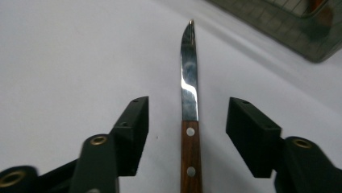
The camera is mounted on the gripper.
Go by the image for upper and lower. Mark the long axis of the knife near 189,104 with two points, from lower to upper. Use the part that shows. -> 191,192 and 187,20
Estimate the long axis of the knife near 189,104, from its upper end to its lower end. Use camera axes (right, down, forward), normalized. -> (-0.02, 0.92, -0.40)
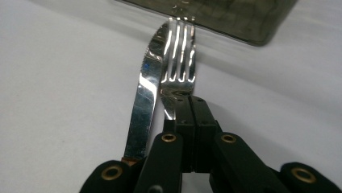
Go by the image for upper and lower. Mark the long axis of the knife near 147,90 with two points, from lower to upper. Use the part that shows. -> 131,164 and 164,16
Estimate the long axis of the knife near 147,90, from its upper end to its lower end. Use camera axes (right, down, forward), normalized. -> (-0.16, 0.93, -0.33)
